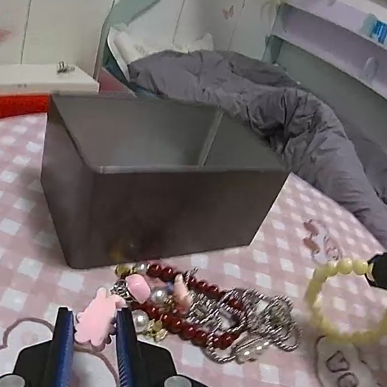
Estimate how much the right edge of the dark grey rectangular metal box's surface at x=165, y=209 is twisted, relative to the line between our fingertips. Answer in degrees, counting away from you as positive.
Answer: 17
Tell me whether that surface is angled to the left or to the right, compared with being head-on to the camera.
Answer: To the right
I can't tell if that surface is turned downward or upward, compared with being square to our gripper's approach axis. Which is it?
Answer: Downward
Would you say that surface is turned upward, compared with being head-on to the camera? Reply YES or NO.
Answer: NO
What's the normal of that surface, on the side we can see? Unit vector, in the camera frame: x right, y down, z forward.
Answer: (0.48, 0.61, -0.63)
